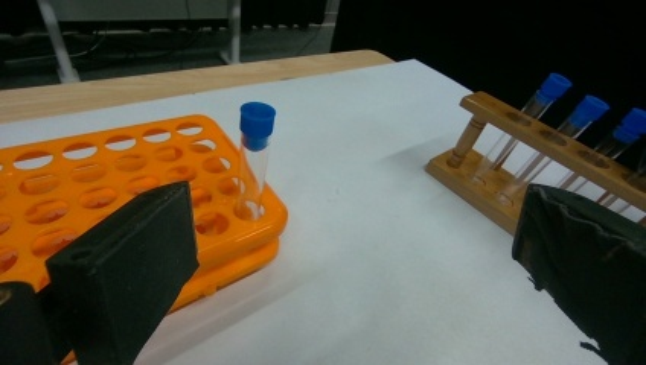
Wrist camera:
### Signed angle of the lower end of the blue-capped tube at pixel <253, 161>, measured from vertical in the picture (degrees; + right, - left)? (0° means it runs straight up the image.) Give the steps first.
Ends: lower <247, 219>; upper <260, 102>
Result: -6

